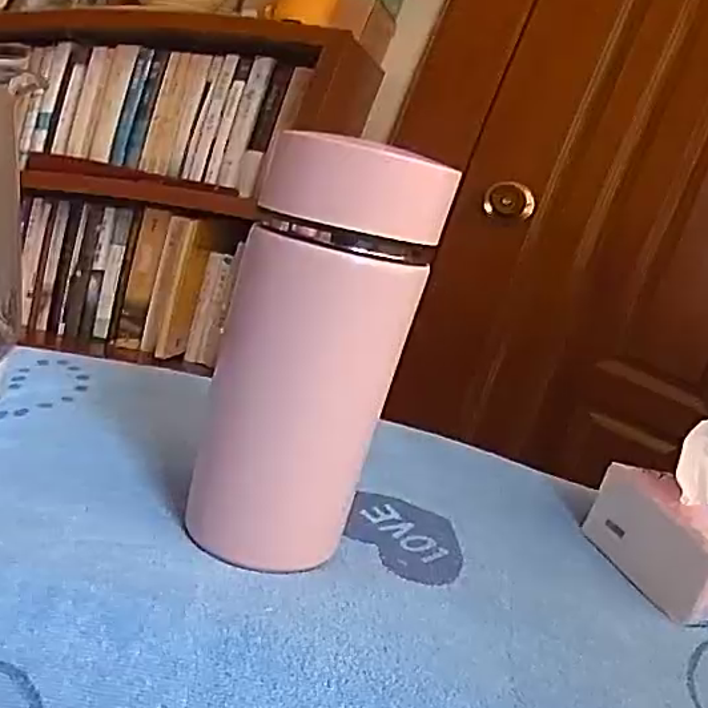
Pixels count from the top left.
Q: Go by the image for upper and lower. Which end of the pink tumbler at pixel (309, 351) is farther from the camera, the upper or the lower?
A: the lower end
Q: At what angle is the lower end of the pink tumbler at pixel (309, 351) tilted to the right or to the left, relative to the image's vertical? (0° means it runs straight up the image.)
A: 15° to the left
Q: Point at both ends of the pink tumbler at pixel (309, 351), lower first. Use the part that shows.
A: (257, 572) and (371, 137)
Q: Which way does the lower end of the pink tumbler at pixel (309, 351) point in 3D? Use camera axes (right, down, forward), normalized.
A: [-0.25, 0.94, 0.25]
